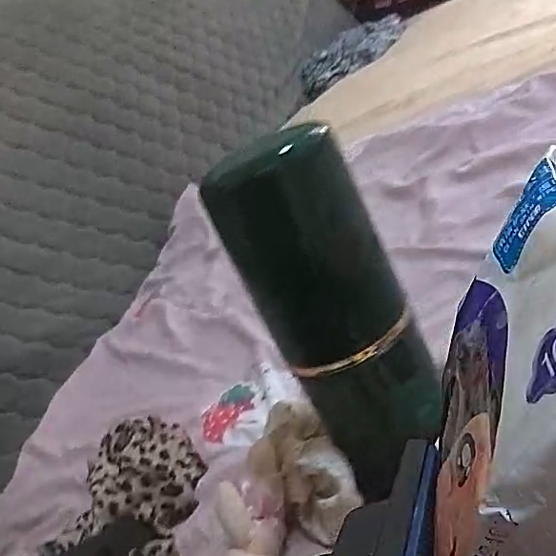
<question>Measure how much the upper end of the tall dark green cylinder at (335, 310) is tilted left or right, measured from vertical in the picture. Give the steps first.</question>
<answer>Ends: upper (261, 138); lower (419, 479)
Result: 25 degrees left</answer>
